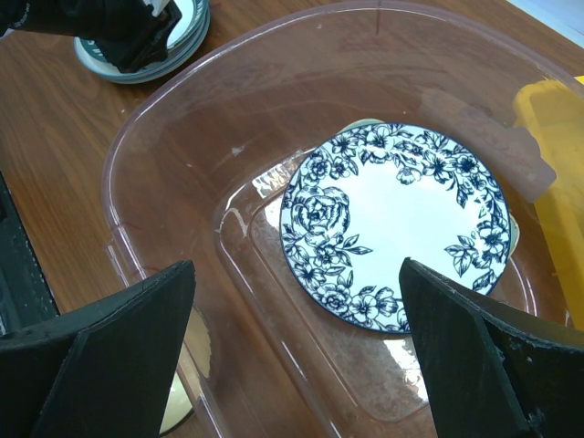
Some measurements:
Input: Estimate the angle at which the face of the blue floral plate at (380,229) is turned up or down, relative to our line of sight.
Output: 20° up
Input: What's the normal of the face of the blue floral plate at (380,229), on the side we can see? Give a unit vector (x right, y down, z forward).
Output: x=-0.13, y=-0.37, z=-0.92
